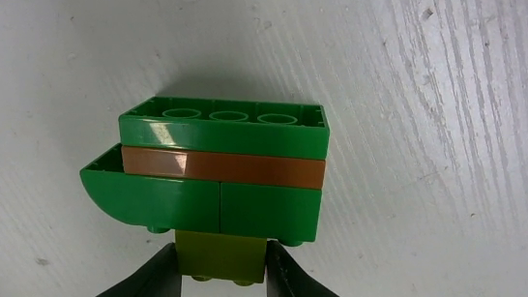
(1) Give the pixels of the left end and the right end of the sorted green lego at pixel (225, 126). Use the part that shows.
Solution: (119, 116) and (329, 136)
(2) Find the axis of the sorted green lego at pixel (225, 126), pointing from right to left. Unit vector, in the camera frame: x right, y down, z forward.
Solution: x=-0.99, y=-0.10, z=0.09
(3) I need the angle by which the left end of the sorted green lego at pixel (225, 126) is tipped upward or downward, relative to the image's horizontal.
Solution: Up by 5 degrees.
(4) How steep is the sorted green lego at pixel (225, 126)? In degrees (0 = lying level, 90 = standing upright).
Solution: 2 degrees.
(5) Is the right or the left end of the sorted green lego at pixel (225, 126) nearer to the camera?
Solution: Right.
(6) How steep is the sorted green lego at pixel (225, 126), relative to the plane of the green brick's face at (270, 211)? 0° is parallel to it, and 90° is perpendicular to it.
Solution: 4 degrees.
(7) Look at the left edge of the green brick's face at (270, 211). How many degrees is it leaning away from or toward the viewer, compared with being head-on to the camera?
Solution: Away by 2 degrees.
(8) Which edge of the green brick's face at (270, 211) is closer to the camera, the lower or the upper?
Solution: Upper.
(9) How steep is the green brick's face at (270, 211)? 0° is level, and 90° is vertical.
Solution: 3 degrees.
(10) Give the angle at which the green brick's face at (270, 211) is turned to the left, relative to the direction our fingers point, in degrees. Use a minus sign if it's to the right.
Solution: 6
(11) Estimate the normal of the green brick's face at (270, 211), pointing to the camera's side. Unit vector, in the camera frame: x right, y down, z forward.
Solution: x=-0.04, y=0.30, z=-0.95
